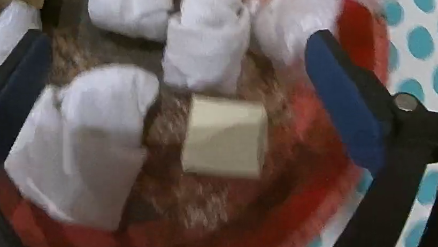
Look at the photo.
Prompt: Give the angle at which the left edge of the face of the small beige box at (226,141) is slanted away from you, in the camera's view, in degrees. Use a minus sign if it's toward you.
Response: -7

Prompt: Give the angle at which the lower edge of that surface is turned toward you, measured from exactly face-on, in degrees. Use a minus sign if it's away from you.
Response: 5

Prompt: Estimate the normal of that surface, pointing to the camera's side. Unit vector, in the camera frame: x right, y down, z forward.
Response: (0.09, -0.15, -0.98)

